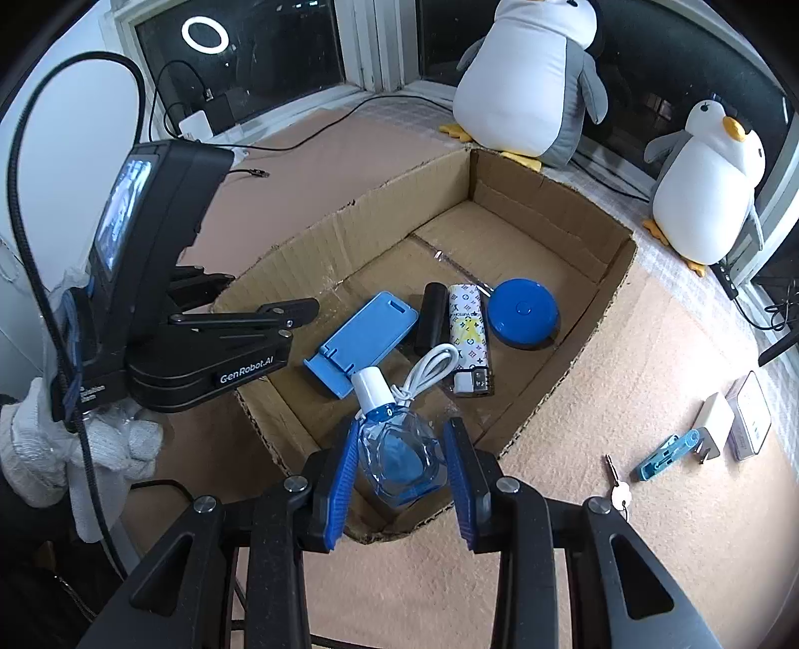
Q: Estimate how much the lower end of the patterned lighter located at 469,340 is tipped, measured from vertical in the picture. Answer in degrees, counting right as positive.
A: 6
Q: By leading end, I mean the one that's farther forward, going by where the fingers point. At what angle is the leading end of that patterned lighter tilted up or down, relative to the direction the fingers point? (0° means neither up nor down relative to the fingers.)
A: 48° up
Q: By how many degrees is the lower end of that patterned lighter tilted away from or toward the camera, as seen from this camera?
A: 29° toward
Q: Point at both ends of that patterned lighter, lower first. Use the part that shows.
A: 475,397 and 462,283
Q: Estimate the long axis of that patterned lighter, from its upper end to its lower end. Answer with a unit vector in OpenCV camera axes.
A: x=-0.01, y=0.85, z=-0.52
